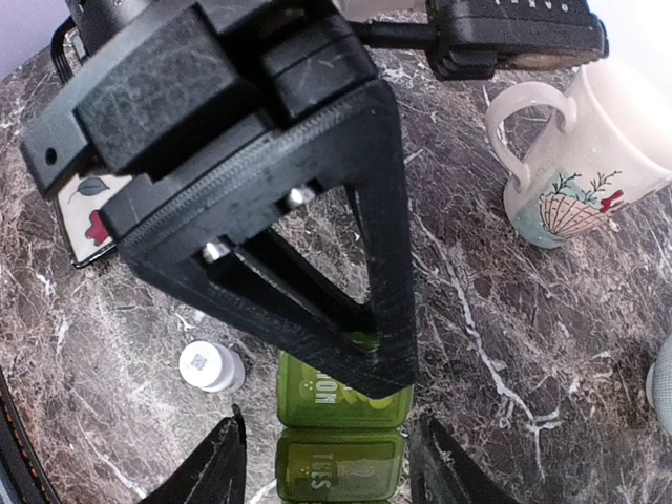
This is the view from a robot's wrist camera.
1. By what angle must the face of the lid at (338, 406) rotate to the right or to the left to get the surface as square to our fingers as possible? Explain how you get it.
Normal (right, down, forward): (0.08, 0.01, -1.00)
Fingers: (-0.02, -0.43, 0.90)
Result: Turn it left by 4 deg.
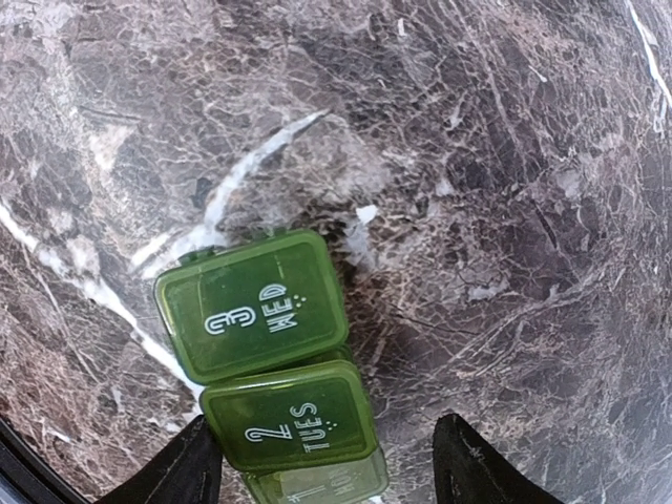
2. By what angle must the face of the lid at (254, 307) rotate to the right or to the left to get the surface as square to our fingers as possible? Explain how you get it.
Normal (right, down, forward): (0.15, 0.15, -0.98)
Fingers: (-0.02, -0.43, 0.90)
Result: Turn it left by 8 deg.
